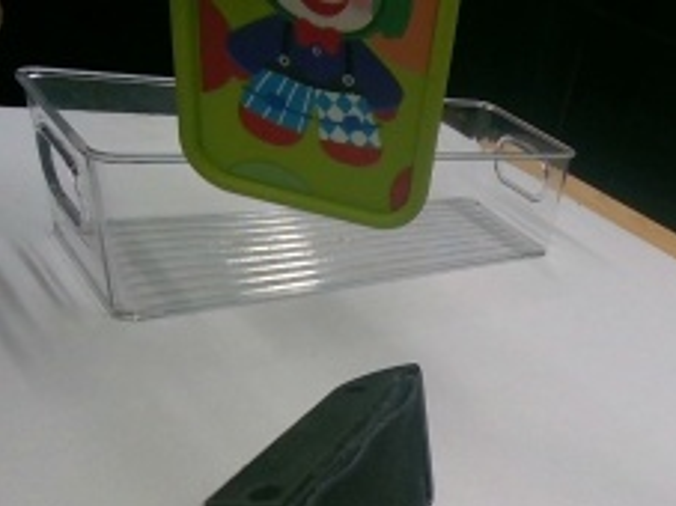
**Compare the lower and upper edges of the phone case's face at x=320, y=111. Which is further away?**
Lower.

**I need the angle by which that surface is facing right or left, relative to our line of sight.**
Left by 17°.

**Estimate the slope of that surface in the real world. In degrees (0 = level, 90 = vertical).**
87°.

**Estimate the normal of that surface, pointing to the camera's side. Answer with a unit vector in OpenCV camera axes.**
(-0.26, 0.47, -0.85)

